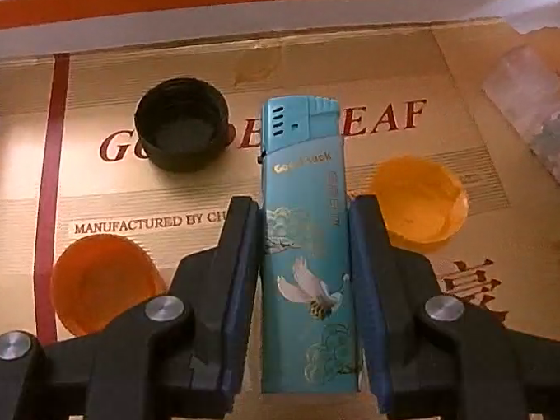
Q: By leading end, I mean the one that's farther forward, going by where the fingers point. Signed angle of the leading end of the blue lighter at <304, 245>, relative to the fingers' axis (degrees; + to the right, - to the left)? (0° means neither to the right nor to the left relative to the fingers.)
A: -1
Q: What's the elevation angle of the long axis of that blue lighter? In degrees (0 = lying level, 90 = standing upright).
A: 2 degrees.
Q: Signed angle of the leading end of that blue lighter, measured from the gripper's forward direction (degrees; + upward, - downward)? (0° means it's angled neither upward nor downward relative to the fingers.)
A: 36
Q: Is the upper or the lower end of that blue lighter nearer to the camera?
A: The lower end.
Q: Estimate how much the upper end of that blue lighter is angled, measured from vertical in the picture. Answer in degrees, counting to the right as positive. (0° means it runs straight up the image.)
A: -1
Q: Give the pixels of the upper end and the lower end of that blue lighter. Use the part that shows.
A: <302, 95> and <307, 394>
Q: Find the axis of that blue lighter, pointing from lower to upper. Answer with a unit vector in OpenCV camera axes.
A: x=0.01, y=-0.91, z=0.41
